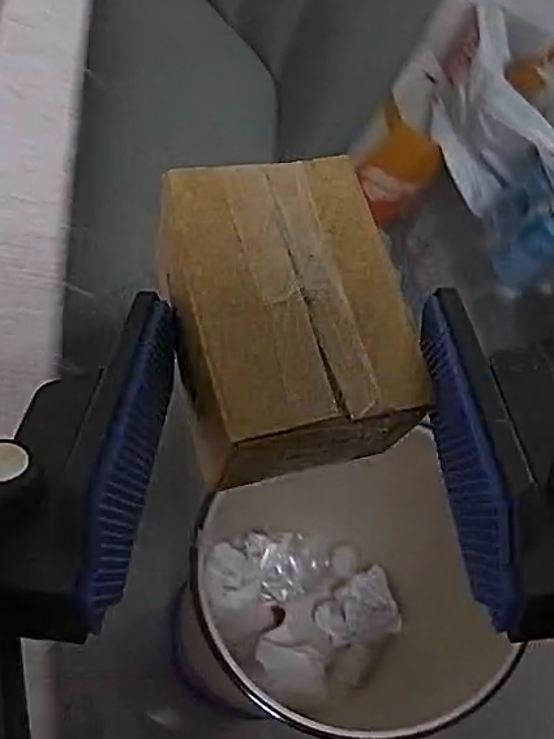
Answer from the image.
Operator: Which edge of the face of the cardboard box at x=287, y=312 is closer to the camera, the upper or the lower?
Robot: the lower edge
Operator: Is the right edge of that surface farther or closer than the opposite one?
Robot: farther
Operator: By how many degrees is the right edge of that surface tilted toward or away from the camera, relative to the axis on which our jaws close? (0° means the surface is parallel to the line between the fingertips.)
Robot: away from the camera by 8°
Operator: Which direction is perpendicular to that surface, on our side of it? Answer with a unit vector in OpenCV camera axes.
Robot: [0.15, -0.31, -0.94]
